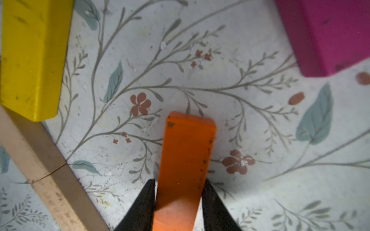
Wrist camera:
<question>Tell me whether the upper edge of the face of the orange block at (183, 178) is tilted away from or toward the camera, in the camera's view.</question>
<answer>toward</answer>
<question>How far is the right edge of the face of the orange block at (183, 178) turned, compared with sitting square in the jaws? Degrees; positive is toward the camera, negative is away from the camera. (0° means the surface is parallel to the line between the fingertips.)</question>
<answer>5</answer>
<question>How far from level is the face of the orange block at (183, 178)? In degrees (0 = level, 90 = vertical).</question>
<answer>4°</answer>
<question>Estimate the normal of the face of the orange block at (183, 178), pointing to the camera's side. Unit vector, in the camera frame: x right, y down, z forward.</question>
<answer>[-0.05, 0.22, -0.97]</answer>
